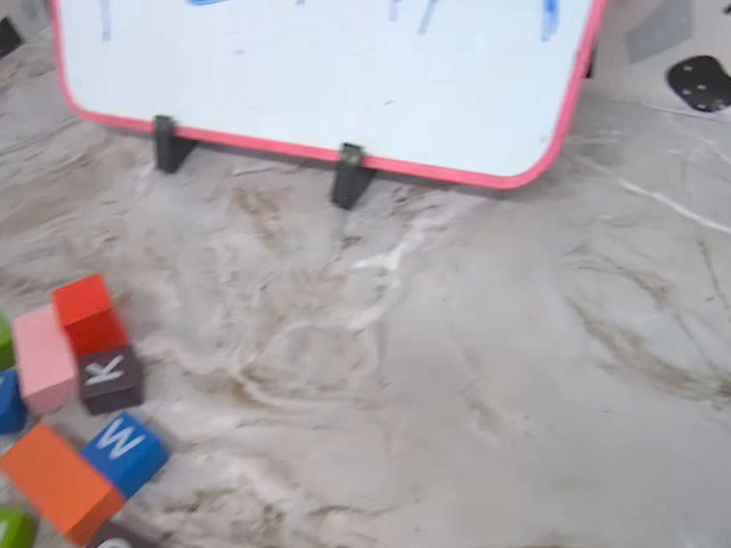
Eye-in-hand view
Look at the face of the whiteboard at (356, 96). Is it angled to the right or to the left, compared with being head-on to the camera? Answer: left
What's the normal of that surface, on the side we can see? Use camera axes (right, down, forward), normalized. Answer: x=-0.32, y=0.16, z=-0.93
